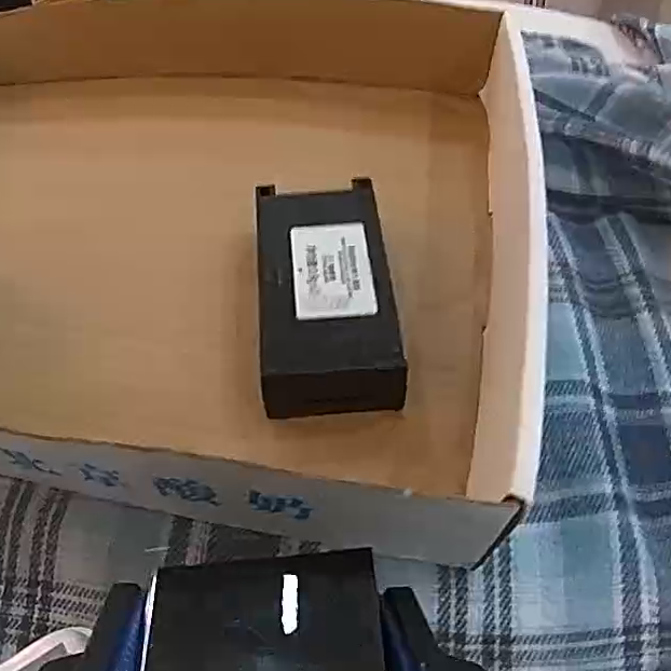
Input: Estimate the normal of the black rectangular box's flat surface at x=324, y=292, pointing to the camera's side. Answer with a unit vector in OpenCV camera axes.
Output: [-0.02, -0.61, -0.79]
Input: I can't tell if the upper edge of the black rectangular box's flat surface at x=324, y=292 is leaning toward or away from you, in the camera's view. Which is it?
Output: away
